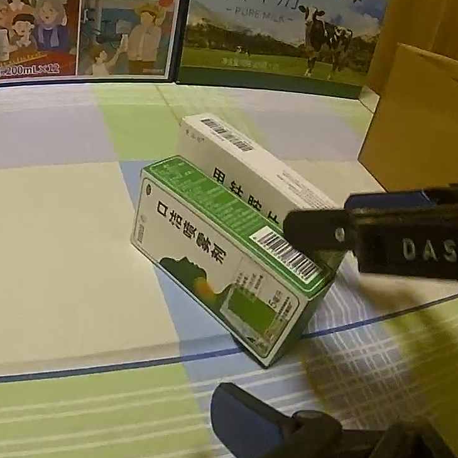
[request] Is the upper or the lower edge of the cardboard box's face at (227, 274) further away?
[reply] Lower
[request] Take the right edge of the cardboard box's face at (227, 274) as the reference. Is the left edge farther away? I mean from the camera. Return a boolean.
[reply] True
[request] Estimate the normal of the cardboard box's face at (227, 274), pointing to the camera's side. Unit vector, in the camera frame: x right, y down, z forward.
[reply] (-0.60, 0.35, -0.72)
